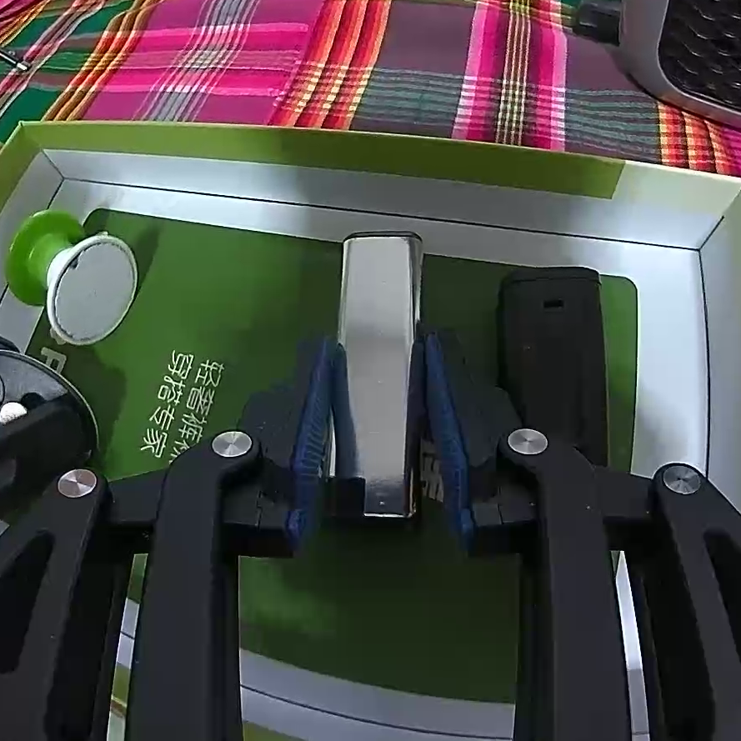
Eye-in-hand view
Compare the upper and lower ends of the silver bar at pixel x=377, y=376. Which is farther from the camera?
upper
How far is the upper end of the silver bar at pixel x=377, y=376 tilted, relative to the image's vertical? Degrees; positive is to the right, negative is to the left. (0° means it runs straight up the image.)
3
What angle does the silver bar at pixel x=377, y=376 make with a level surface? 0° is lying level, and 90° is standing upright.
1°
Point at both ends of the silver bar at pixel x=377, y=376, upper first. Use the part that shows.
x=384, y=233 and x=369, y=517
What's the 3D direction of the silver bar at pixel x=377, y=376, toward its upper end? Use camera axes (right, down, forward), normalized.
[0.05, -0.95, 0.30]
